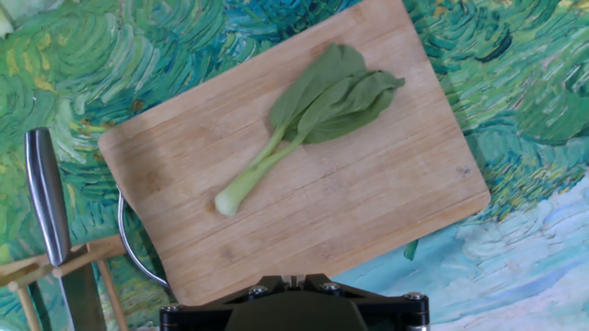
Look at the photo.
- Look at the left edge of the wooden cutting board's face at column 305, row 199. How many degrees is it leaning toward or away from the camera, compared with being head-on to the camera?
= 1 degree away from the camera
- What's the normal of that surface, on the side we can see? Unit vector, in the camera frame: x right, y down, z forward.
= [-0.04, 0.07, -1.00]
